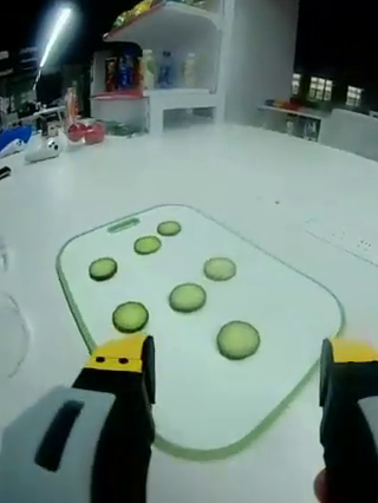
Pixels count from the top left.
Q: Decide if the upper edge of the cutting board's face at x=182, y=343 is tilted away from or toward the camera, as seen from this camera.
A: away from the camera
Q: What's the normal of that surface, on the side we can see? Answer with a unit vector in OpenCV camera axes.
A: (-0.04, -0.79, -0.62)
